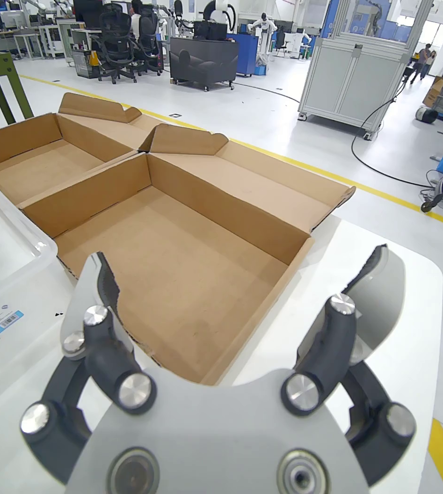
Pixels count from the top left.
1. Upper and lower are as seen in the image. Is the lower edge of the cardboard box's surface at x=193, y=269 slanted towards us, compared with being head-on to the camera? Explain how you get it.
Normal (right, down, forward): x=0.05, y=-0.66, z=-0.75
Result: yep
